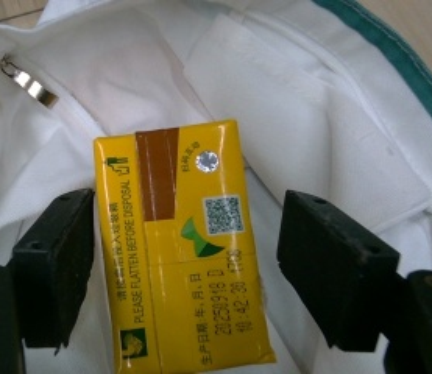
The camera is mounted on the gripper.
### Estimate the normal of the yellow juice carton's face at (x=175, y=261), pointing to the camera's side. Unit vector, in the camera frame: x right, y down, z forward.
(0.16, -0.17, -0.97)

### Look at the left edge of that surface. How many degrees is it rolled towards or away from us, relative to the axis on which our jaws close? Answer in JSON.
{"direction": "away", "degrees": 1}

